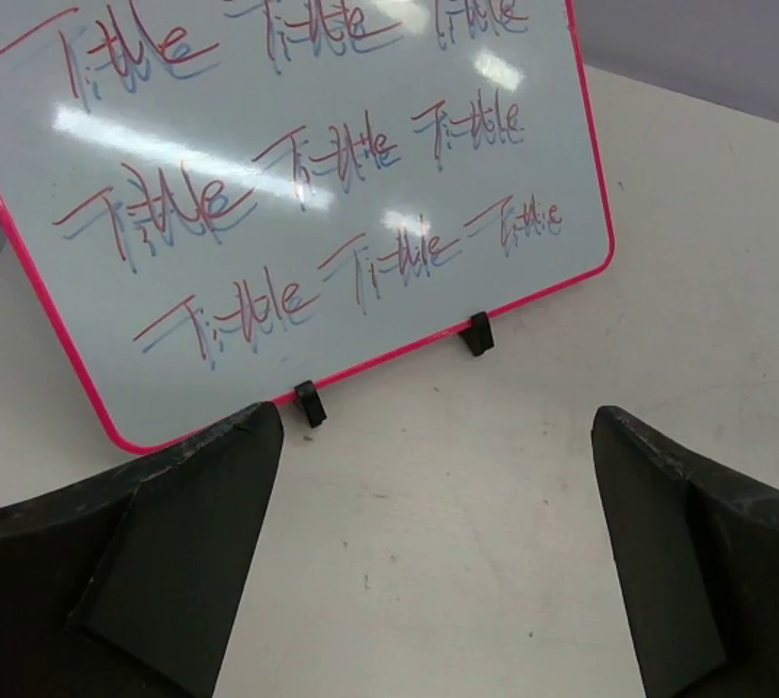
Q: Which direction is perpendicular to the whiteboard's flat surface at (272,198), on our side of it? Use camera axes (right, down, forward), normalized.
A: x=0.35, y=0.16, z=-0.92
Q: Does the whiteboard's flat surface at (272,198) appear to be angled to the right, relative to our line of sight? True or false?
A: True.
